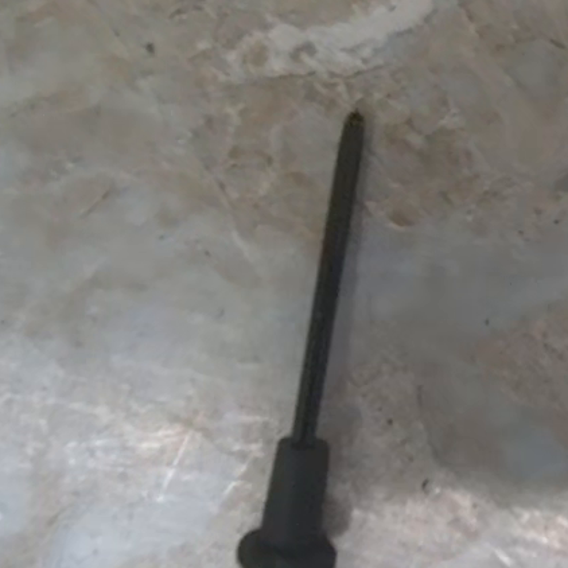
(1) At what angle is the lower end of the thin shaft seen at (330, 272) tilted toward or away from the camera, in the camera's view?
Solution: 7 deg away from the camera
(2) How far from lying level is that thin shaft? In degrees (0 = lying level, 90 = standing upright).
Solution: 6 deg
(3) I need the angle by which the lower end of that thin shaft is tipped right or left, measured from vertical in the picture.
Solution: 10 deg left
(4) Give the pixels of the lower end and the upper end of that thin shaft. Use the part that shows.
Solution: (301, 440) and (357, 112)
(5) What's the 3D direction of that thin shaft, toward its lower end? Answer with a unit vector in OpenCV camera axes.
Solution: [-0.16, 0.98, 0.14]
